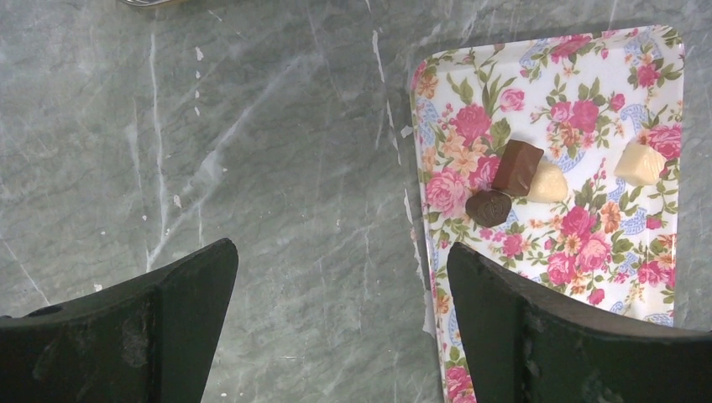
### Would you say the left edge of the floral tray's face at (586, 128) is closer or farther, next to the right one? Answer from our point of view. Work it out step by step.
Normal (right, down, forward): x=0.24, y=0.17, z=-0.96
Result: Closer

